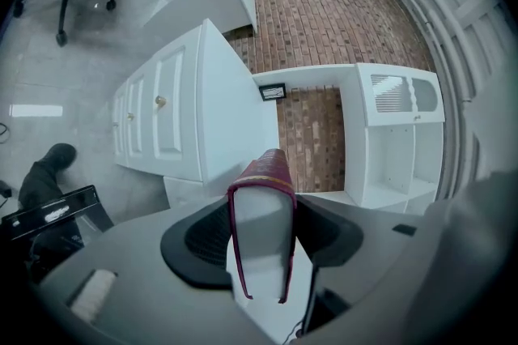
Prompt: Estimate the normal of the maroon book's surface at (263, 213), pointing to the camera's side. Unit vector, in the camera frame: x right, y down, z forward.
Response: [-0.08, 0.22, -0.97]

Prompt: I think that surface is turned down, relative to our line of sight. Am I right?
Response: Yes

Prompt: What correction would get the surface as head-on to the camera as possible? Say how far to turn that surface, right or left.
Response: Turn it right by 3°

